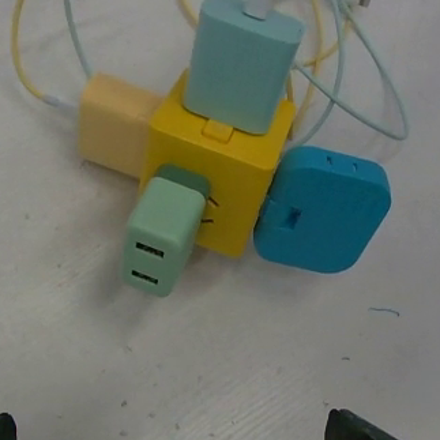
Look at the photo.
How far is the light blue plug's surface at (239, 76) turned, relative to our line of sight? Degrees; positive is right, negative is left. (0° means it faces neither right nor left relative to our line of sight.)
-9
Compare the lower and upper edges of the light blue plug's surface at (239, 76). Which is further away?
the lower edge
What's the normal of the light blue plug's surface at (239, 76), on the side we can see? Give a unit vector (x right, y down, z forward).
(-0.17, 0.57, -0.80)
